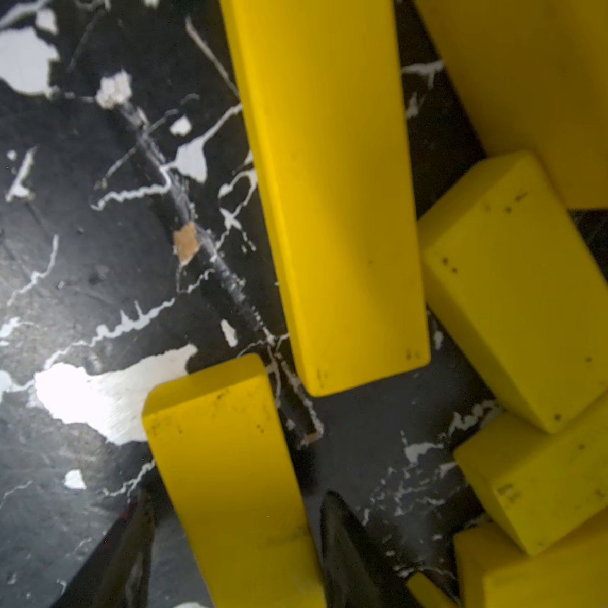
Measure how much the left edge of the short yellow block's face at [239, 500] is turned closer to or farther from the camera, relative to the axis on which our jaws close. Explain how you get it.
Normal (right, down, forward): [0.27, 0.21, -0.94]
Line between the fingertips: [0.98, 0.01, 0.18]
Result: closer to the camera by 6 degrees

